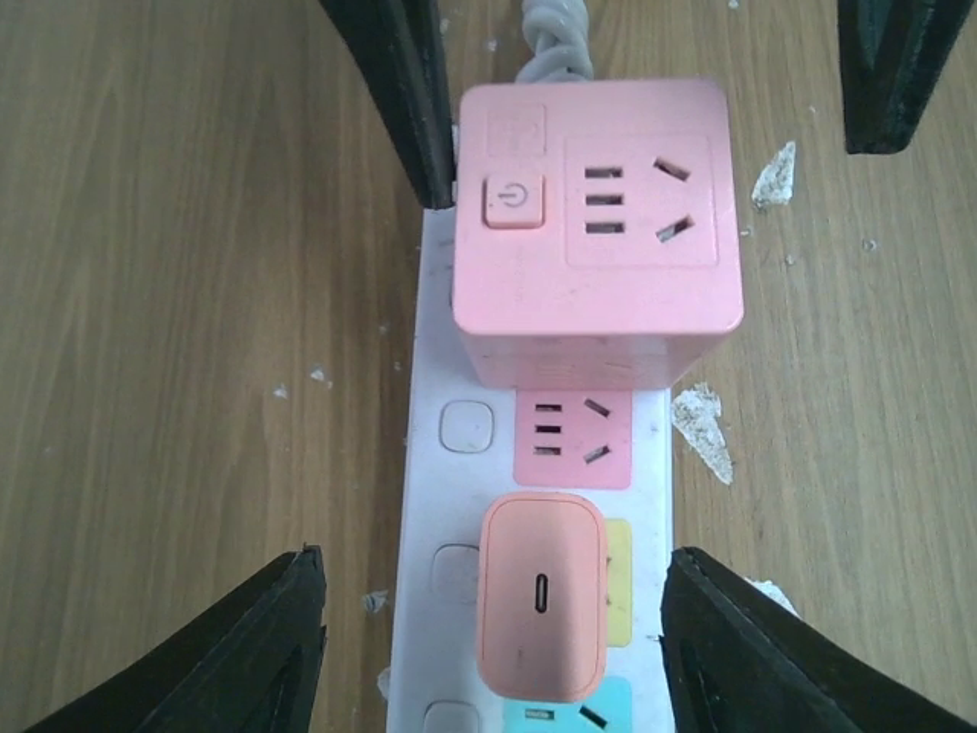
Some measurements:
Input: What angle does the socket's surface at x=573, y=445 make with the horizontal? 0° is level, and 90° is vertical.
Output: 1°
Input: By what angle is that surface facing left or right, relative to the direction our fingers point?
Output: left by 6°
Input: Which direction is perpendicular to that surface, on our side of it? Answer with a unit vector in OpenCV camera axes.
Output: (-0.09, -0.24, -0.97)
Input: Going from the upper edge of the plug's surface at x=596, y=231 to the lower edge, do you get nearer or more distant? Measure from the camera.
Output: nearer
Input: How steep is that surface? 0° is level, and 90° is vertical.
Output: 1°
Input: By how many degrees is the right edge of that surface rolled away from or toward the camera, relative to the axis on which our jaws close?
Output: toward the camera by 4°
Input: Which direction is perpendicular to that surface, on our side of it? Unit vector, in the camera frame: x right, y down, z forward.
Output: (-0.08, -0.23, -0.97)
